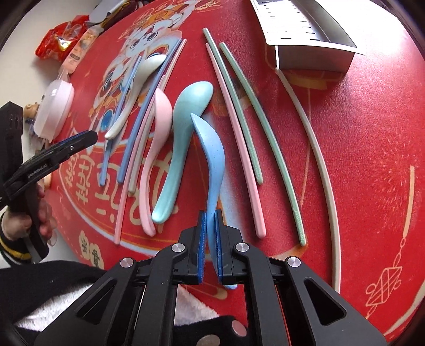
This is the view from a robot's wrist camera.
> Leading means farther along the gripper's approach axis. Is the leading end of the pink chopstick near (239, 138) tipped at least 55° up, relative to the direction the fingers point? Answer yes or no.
yes
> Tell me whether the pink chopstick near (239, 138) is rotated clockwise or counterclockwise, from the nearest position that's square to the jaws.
counterclockwise
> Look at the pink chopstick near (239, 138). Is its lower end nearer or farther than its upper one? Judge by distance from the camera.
nearer
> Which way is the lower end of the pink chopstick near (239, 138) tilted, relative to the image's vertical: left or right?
right
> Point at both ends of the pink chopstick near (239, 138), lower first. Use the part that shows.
(262, 237) and (206, 43)
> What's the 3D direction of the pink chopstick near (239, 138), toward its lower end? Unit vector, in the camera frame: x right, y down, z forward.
(0.20, 0.96, -0.21)
